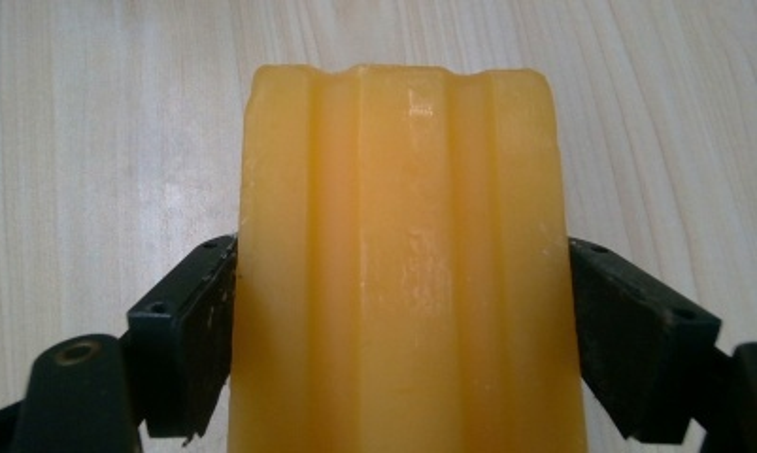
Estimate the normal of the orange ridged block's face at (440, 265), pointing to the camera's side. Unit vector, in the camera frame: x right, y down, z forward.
[0.11, -0.18, -0.98]
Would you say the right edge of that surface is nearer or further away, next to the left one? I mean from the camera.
further away
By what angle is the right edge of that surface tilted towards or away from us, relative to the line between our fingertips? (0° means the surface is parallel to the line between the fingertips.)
away from us by 3°
